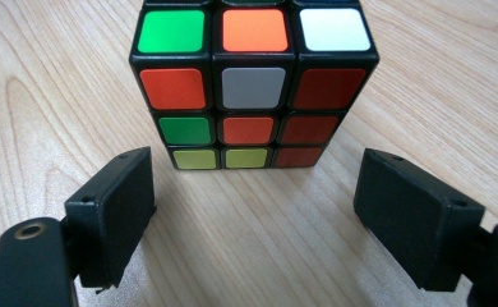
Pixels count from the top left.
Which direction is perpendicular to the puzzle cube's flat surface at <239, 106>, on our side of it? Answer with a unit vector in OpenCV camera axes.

[0.05, 0.87, -0.49]

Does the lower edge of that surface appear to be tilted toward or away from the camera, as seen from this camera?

Away.

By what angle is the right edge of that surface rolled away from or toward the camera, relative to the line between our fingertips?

0°.

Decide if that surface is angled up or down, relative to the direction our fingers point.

Down.

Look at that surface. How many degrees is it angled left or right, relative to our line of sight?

3° right.

